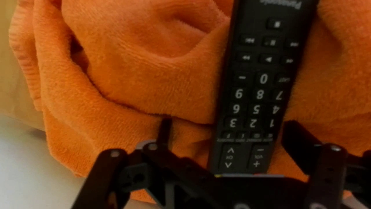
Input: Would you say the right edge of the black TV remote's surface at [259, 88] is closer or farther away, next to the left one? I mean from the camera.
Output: farther away
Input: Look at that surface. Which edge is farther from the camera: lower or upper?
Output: the lower edge
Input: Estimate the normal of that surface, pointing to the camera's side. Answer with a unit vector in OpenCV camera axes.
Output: [0.11, 0.38, -0.92]
